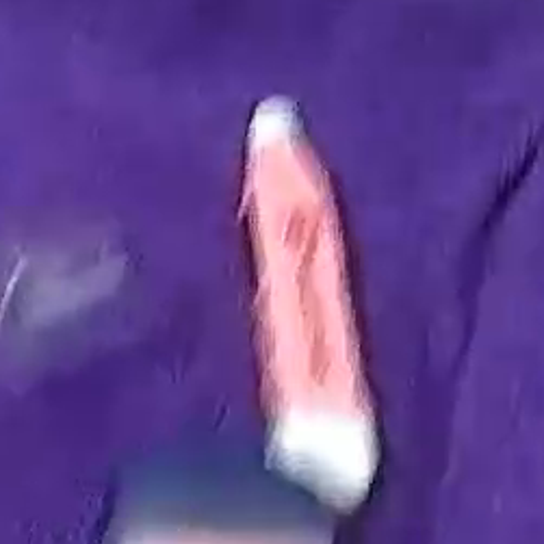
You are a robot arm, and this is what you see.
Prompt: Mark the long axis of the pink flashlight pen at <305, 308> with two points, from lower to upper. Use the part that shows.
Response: <333, 516> and <269, 100>

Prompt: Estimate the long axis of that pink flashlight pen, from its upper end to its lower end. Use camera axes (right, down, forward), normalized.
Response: x=0.11, y=0.78, z=-0.62

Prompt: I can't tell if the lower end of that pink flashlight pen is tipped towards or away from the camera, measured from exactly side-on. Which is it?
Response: towards the camera

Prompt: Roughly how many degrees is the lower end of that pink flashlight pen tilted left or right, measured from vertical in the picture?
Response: 9 degrees right

